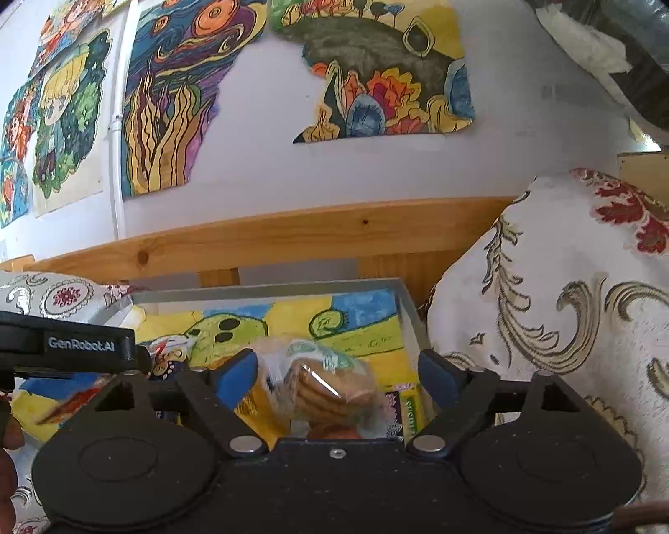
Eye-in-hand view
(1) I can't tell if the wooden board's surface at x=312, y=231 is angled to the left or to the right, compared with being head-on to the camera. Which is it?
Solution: left
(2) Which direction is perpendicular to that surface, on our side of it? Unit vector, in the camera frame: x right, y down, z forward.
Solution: x=-0.09, y=0.20, z=-0.97
